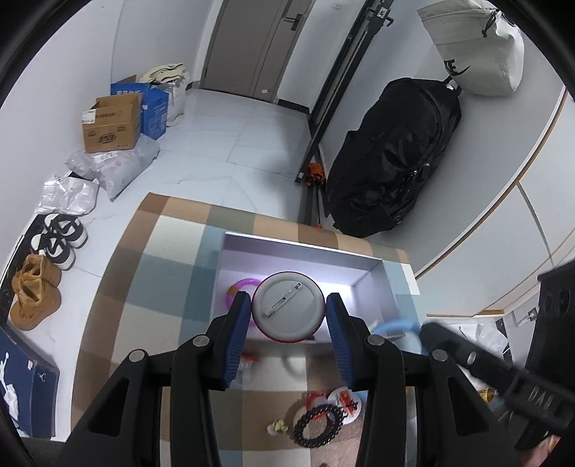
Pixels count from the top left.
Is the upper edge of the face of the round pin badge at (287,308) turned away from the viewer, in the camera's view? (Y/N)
Y
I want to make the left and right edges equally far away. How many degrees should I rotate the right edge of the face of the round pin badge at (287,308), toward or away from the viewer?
0°
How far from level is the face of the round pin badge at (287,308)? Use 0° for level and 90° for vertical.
22°
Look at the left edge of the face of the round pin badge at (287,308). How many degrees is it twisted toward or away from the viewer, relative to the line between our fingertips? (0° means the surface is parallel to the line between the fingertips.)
away from the viewer by 1°
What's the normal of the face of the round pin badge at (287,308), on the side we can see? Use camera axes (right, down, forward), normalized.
x=0.00, y=-0.52, z=-0.85
